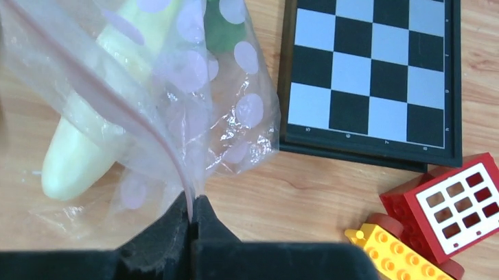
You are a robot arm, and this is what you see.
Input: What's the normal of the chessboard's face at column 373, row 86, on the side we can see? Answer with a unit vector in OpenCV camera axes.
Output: (0.24, -0.22, -0.94)
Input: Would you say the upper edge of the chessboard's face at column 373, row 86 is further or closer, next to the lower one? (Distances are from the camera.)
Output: Further.
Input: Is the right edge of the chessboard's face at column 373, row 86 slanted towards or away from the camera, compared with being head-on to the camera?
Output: Away.
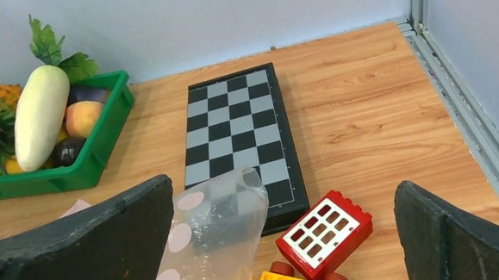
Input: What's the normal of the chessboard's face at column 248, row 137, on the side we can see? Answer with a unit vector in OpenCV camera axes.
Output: (-0.29, -0.66, -0.69)
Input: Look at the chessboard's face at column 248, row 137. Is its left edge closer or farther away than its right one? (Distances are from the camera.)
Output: Farther away.
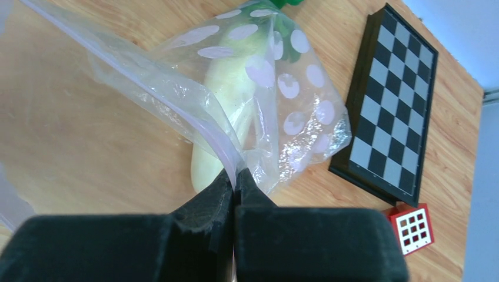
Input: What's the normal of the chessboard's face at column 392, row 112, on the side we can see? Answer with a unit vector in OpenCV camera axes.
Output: (0.44, -0.14, -0.89)
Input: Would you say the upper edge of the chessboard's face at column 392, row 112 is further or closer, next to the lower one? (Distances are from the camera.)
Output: Further.
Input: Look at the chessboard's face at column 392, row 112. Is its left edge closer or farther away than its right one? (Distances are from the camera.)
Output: Closer.
